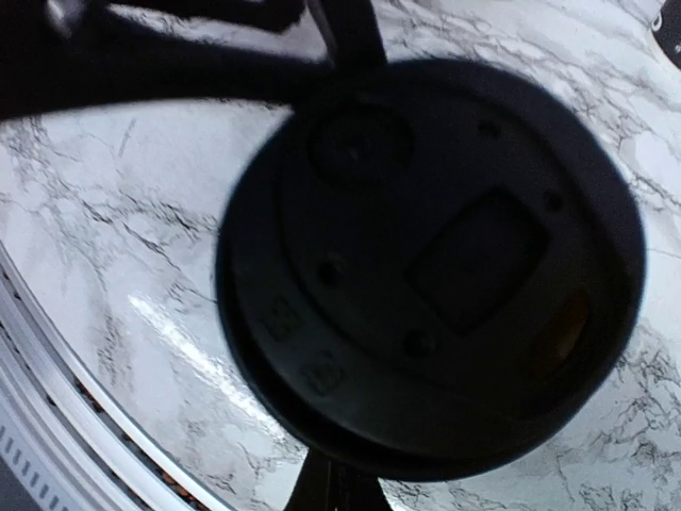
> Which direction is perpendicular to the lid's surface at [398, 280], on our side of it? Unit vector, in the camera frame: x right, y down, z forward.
[-0.12, -0.21, -0.97]
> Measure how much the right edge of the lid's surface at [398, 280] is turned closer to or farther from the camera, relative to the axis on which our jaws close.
Closer to the camera by 8°.
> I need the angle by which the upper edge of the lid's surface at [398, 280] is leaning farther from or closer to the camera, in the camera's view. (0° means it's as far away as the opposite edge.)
Farther from the camera by 8°.
